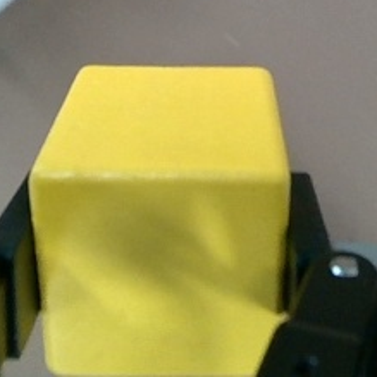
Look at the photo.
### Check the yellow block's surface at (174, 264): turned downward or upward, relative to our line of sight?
down

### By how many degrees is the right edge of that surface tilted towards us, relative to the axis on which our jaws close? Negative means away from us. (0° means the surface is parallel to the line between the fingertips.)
0

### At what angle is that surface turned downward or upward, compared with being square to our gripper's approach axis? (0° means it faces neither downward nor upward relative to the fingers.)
down by 7°

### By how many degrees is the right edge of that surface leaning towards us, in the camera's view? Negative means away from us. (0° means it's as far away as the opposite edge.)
4

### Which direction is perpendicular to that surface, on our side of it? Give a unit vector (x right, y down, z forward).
[-0.04, 0.53, -0.85]

